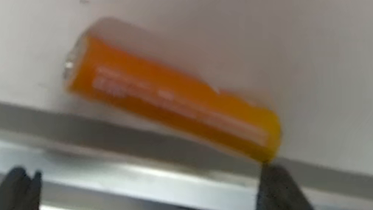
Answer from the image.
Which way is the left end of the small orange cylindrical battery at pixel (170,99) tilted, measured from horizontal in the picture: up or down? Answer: Up
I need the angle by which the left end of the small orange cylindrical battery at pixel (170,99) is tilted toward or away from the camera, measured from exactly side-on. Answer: 24 degrees toward
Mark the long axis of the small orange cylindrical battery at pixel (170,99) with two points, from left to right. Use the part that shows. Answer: (68,57) and (279,143)
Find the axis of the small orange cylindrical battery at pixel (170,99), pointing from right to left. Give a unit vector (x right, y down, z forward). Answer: (-0.86, -0.30, -0.42)
